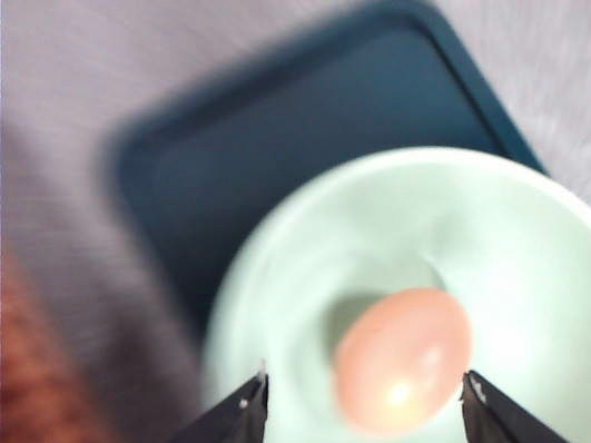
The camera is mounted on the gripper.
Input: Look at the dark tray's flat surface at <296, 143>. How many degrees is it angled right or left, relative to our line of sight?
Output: left by 3°
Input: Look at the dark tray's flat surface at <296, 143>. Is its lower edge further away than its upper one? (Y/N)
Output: N
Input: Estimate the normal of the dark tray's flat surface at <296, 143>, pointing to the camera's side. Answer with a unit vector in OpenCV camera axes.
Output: [-0.06, -0.23, -0.97]
